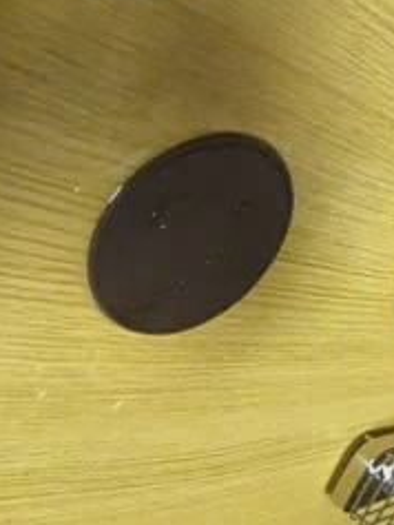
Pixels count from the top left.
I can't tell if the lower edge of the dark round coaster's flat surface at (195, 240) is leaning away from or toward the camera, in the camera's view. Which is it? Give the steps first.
Normal (right, down, forward): (0.53, 0.55, -0.64)
Result: away from the camera
